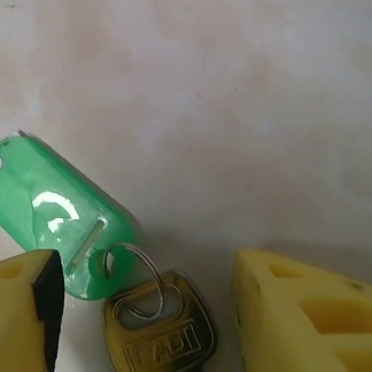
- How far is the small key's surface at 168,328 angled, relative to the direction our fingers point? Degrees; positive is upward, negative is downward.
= 40
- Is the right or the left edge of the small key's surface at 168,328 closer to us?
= The right edge
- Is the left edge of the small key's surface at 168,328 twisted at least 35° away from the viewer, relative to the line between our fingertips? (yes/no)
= No
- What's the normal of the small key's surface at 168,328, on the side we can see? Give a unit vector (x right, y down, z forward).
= (-0.20, -0.06, -0.98)
